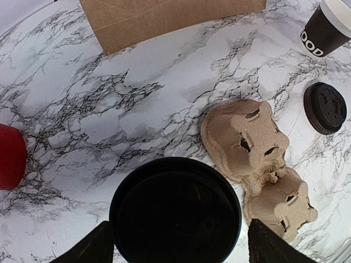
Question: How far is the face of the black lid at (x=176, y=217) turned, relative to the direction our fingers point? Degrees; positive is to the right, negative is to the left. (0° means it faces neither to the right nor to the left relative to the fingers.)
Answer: 7

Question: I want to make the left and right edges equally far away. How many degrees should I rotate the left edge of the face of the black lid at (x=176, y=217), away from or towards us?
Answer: Turn it 4 deg away from us.

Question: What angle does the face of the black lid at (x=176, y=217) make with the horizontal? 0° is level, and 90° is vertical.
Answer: 3 deg.

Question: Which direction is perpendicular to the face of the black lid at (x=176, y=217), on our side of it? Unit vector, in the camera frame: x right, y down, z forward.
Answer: x=0.07, y=-0.17, z=-0.98

